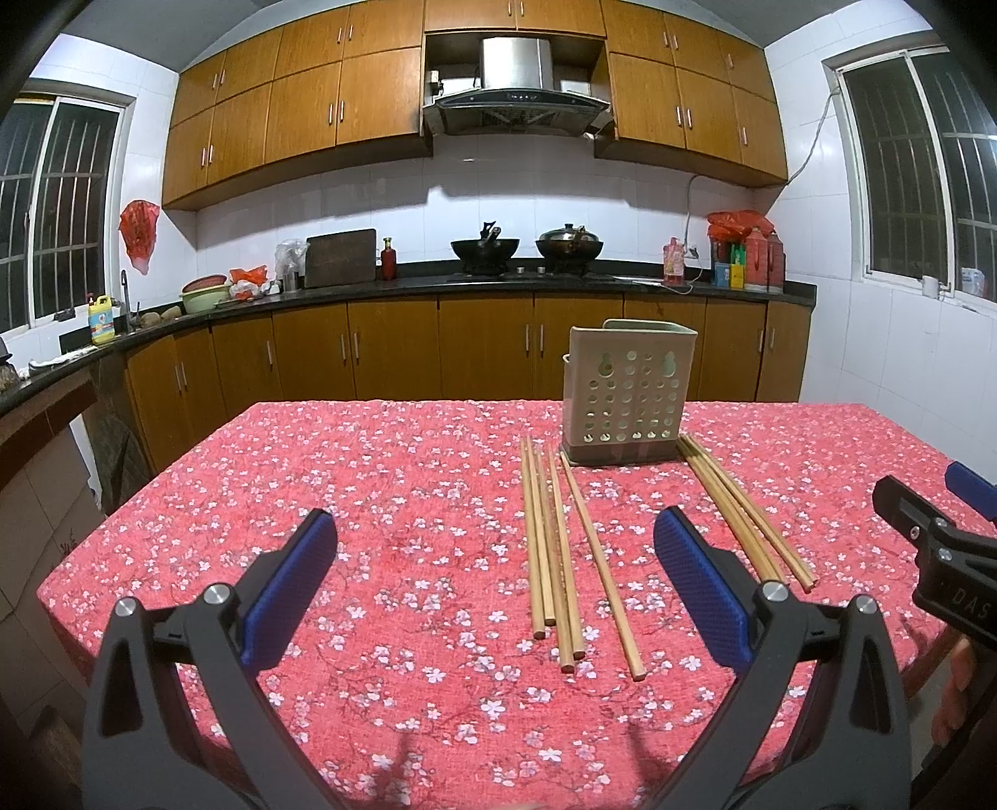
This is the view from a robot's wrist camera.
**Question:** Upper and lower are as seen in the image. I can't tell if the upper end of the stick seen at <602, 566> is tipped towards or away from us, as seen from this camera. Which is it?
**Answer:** away

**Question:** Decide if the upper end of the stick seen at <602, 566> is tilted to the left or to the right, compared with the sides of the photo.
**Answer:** left

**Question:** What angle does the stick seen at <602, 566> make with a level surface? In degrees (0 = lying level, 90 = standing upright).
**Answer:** 0 degrees

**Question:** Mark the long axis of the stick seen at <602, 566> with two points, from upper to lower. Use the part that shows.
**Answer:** <560, 451> and <640, 680>

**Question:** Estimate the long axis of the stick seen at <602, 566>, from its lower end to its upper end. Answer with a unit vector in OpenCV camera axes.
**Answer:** [-0.04, -0.36, 0.93]

